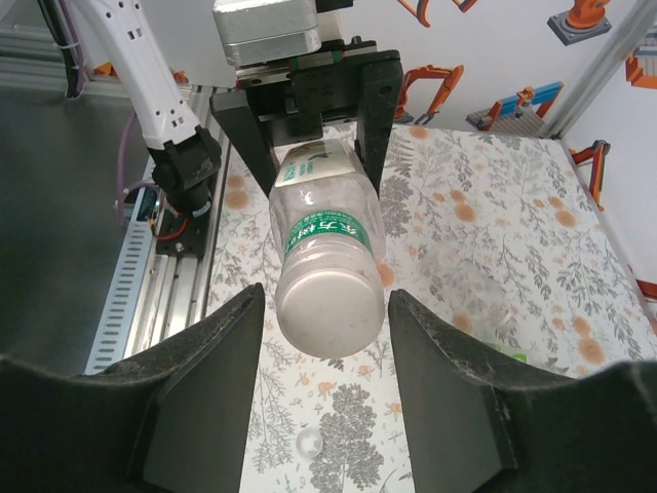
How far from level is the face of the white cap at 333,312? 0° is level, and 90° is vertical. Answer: 59 degrees
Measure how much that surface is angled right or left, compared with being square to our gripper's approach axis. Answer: right by 5 degrees
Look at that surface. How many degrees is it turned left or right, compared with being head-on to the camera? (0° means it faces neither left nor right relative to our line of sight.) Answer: right by 6 degrees
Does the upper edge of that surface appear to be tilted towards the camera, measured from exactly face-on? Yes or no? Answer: yes
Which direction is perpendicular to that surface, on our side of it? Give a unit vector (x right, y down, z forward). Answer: (0.08, 0.43, -0.90)
